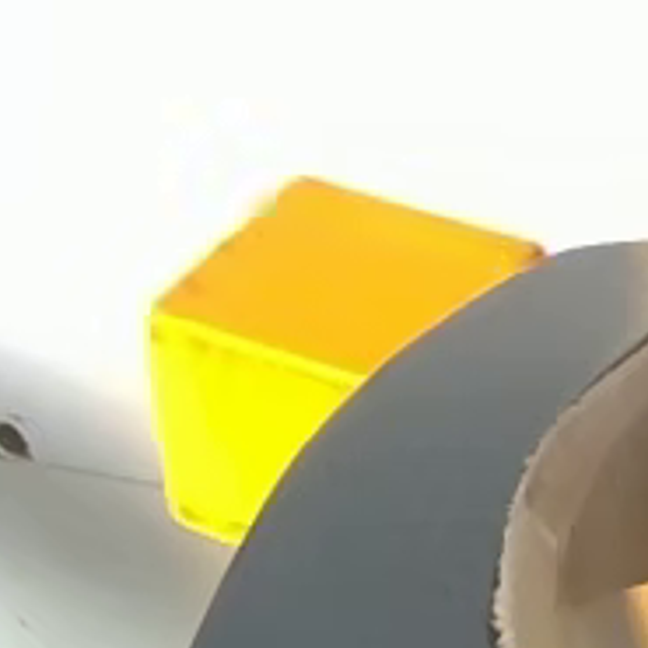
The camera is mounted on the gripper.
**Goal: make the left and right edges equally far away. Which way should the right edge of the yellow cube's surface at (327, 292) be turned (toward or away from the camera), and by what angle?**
turn it 2° away from the camera

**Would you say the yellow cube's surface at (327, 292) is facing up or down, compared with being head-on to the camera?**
up

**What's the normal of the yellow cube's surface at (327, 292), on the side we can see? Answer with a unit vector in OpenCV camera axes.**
[-0.02, -0.78, -0.62]

